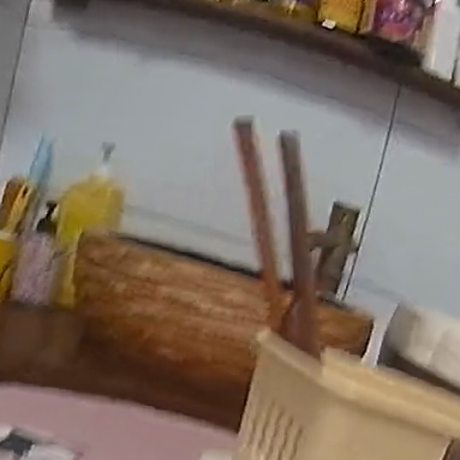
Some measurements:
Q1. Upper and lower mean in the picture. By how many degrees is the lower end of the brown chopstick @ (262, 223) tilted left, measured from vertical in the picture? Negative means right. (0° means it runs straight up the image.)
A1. -10

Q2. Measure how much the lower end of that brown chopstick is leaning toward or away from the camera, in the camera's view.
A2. 4° toward.

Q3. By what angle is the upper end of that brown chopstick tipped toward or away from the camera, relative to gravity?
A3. 3° away.

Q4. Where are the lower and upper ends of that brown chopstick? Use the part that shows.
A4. (279, 332) and (240, 117)

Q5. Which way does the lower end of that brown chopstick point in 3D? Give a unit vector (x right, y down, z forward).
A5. [0.13, 0.99, -0.07]

